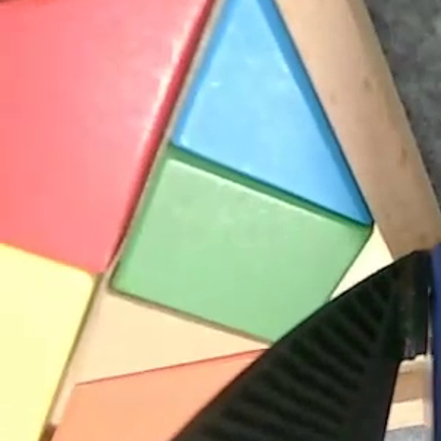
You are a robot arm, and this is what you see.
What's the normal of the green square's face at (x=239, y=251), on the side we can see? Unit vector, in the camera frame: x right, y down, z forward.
x=-0.25, y=0.65, z=-0.72
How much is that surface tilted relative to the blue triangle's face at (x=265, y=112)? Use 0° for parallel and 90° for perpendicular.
3°
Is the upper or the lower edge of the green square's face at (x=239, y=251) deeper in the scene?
the lower edge
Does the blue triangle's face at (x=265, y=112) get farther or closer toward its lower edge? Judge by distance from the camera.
farther
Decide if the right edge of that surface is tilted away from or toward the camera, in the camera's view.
toward the camera
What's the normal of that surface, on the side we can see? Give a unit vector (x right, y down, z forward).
x=-0.24, y=0.69, z=-0.68
